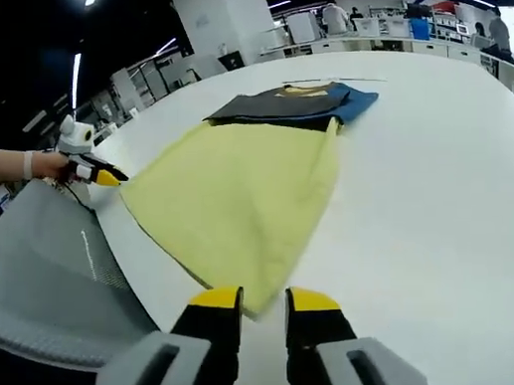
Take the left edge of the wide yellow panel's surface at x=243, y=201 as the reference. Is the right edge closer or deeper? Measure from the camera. closer
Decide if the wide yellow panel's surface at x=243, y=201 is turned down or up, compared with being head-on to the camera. up
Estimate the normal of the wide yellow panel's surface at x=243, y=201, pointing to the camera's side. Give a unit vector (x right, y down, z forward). [-0.32, -0.72, -0.62]
